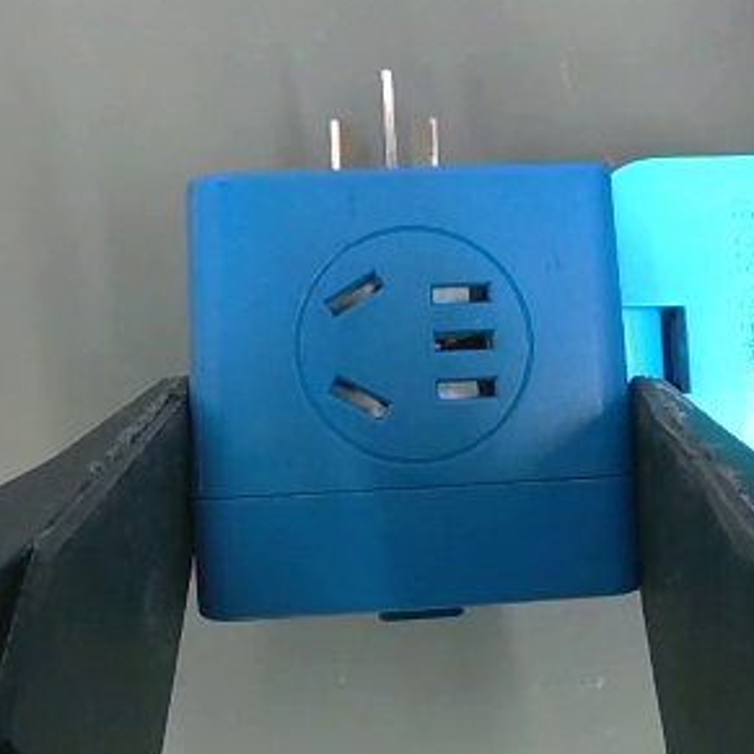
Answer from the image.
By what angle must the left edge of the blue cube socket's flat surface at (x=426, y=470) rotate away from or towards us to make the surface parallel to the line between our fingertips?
Turn it 4 degrees away from us.
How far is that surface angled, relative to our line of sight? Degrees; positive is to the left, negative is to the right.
-3
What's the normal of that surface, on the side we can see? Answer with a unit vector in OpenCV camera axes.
x=0.01, y=-0.05, z=-1.00
